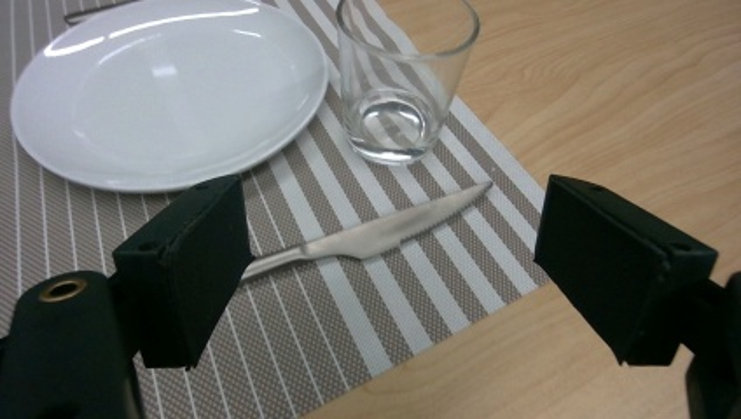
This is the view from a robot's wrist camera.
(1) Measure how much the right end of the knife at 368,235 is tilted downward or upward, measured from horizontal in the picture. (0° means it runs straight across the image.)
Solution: Upward by 17°
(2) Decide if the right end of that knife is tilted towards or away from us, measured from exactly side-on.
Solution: Away from us
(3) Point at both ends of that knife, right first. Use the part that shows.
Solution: 494,195 and 239,275
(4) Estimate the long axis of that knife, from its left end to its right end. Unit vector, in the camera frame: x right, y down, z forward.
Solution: (0.93, -0.28, 0.24)
